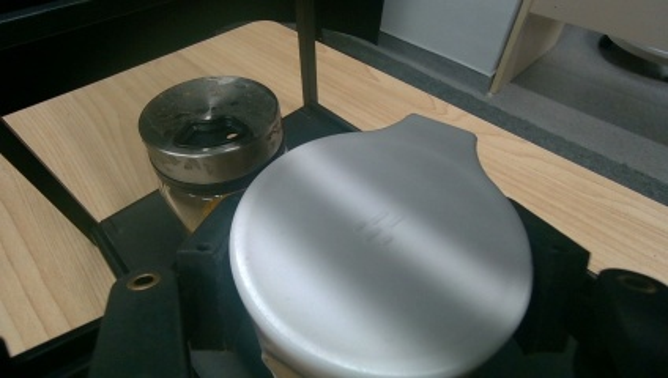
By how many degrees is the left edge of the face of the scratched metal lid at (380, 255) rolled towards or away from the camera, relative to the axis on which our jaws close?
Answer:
2° towards
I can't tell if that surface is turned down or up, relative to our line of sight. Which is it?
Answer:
up
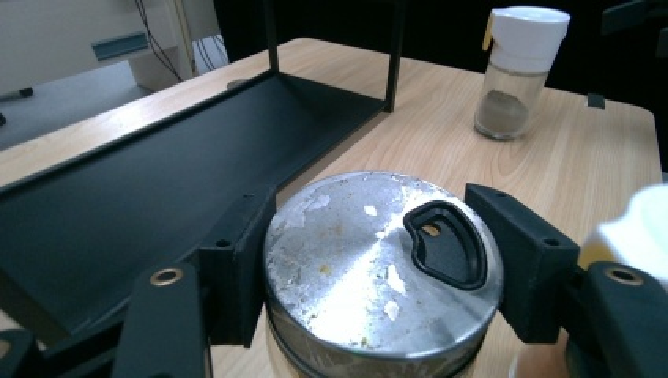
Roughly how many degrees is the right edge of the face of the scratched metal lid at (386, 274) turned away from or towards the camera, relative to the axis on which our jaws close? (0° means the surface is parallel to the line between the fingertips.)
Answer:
1° towards
